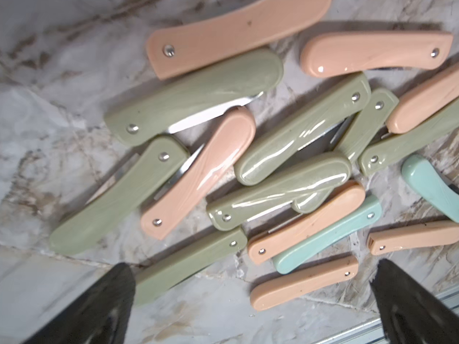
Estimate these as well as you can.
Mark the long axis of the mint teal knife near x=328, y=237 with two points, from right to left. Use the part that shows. x=382, y=205 and x=275, y=267
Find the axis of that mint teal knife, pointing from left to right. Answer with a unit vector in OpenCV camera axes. [0.87, -0.46, -0.14]
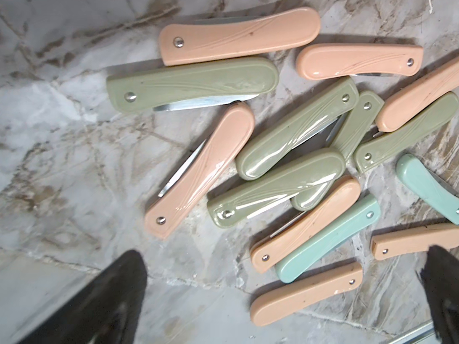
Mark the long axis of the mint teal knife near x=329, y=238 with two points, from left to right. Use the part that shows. x=278, y=276 and x=378, y=202
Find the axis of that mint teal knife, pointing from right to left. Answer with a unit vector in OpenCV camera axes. [-0.86, 0.50, 0.12]
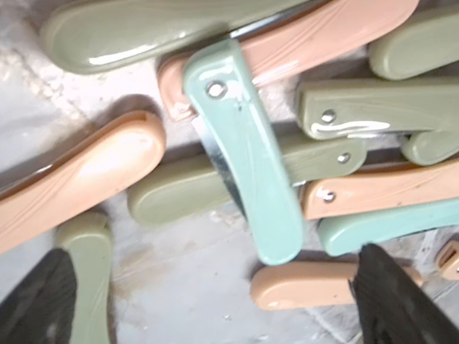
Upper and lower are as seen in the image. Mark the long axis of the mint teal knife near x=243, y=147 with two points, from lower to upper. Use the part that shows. x=290, y=259 and x=202, y=49
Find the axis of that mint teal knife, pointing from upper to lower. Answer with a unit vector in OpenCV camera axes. [0.33, 0.66, 0.67]
